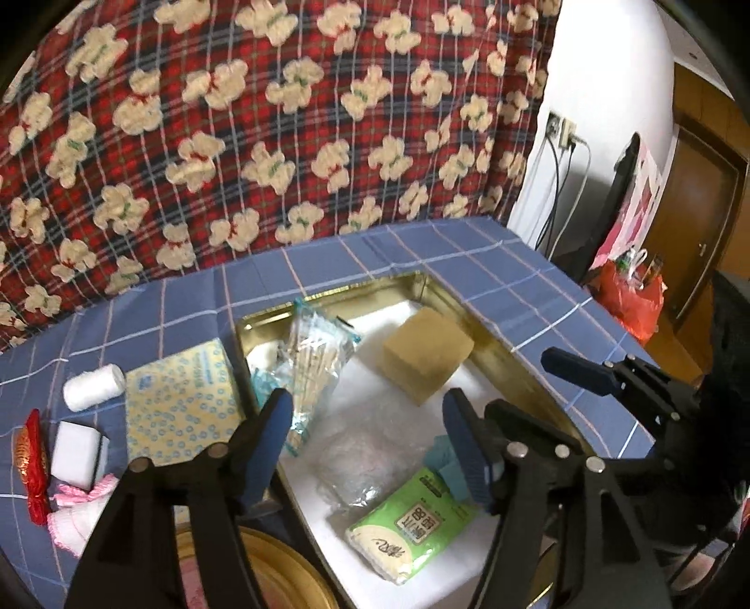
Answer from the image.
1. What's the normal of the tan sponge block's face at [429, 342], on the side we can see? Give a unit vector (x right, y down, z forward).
x=0.08, y=-0.67, z=-0.74
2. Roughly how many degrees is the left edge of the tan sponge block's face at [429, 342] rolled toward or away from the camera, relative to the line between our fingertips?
3° toward
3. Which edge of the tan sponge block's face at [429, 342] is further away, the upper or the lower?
upper
